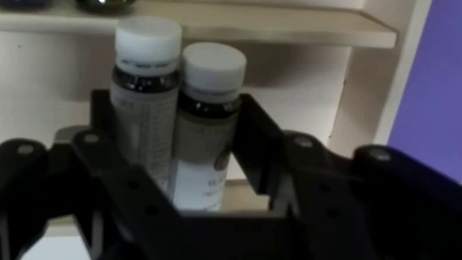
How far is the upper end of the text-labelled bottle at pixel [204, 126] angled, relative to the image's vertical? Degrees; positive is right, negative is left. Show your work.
Ends: upper [216, 43]; lower [192, 212]
Result: 8

